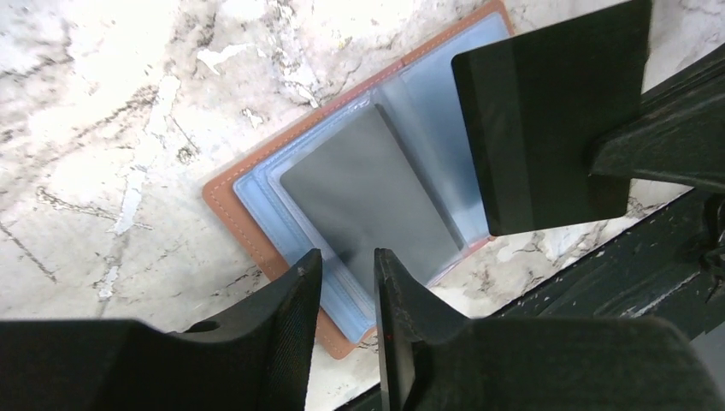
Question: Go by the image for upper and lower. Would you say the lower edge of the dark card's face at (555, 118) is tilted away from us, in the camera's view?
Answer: Yes

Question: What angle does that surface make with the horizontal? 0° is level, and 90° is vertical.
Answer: 38 degrees

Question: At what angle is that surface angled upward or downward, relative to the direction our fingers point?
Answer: 8 degrees up

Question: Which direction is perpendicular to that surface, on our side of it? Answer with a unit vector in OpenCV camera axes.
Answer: [-0.11, 0.66, -0.75]

